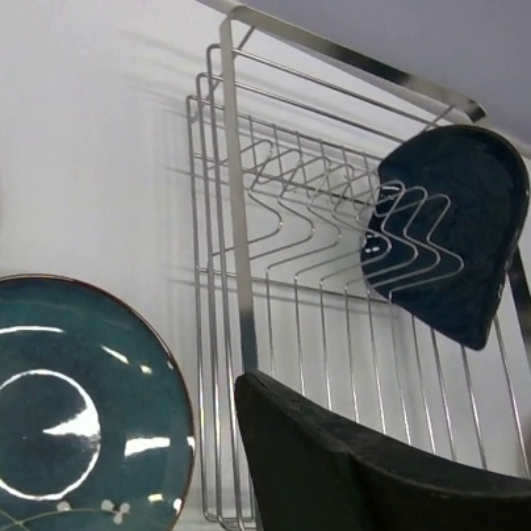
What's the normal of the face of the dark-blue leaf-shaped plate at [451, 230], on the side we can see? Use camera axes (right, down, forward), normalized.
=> x=-0.72, y=-0.18, z=-0.67
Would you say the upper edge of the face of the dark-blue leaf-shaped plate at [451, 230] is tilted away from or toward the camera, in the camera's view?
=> Away.
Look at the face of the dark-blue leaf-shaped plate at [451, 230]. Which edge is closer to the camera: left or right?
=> Right.
